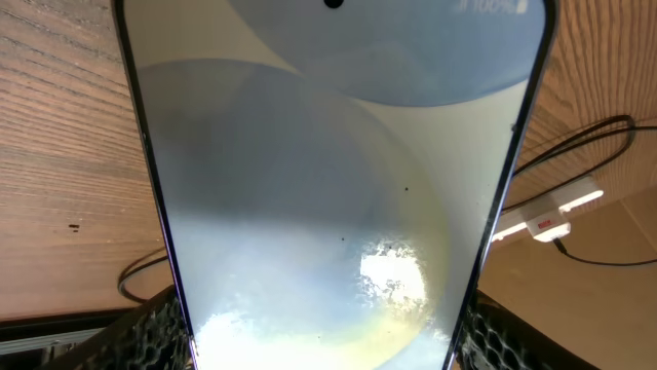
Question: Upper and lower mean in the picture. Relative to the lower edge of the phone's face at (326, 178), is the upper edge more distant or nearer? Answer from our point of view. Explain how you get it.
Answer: Normal (right, down, forward): x=-0.04, y=0.44, z=-0.90
Result: nearer

